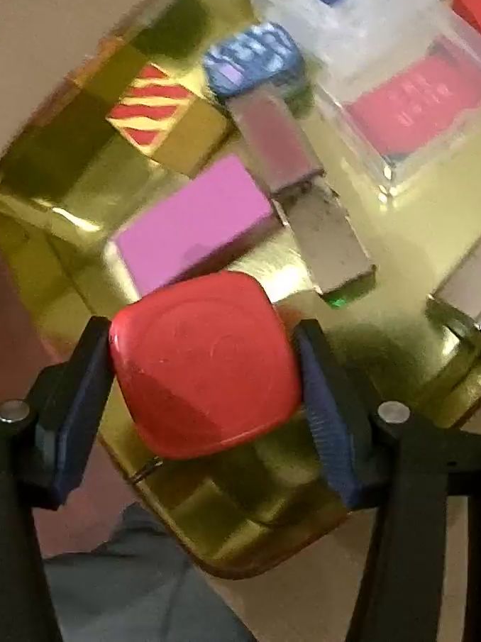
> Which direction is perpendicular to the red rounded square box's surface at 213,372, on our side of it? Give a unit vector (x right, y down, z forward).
[0.13, -0.02, -0.99]
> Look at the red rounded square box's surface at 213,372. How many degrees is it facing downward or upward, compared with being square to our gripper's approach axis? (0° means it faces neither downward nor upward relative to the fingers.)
31° upward
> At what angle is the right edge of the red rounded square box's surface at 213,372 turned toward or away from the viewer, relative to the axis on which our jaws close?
3° away from the viewer
